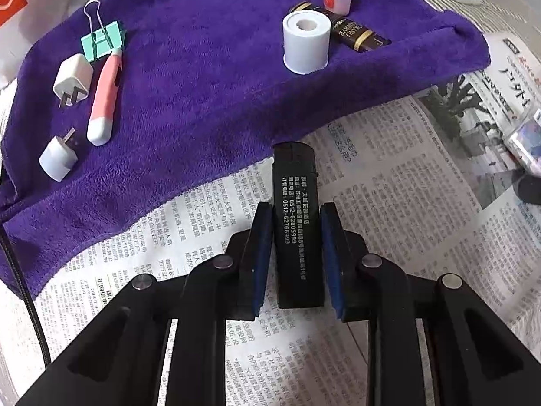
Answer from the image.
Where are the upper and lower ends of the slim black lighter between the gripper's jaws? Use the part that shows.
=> column 293, row 142 and column 299, row 308
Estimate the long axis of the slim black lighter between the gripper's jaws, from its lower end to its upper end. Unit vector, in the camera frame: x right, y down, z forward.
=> (0.00, -0.97, 0.25)
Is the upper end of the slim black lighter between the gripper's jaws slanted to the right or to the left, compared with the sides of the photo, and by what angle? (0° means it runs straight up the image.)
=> 2° to the left
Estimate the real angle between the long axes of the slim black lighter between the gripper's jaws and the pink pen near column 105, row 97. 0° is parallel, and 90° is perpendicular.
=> 15°
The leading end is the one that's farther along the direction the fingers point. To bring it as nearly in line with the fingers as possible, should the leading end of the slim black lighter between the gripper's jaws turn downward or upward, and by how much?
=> turn it 47° downward
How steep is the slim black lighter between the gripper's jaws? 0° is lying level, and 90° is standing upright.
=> 1°
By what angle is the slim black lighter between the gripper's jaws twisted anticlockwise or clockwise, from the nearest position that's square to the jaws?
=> 2° anticlockwise
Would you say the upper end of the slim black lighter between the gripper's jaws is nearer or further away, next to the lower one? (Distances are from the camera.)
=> further away
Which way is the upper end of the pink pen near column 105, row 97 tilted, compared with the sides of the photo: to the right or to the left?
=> to the right
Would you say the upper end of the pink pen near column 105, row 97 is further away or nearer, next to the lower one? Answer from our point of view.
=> further away
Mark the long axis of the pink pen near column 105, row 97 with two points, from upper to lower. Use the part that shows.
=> column 115, row 48 and column 98, row 146
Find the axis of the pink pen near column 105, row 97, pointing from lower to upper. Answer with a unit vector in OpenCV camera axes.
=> (-0.25, -0.93, 0.26)
